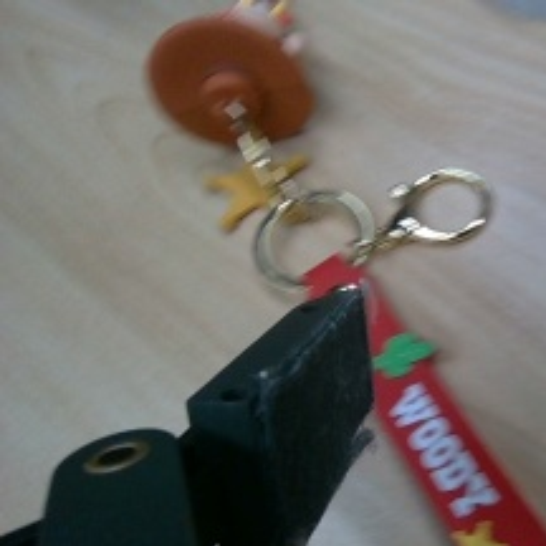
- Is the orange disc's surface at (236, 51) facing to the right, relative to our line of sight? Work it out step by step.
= Normal (right, down, forward): x=-0.08, y=0.78, z=-0.62
Result: nope
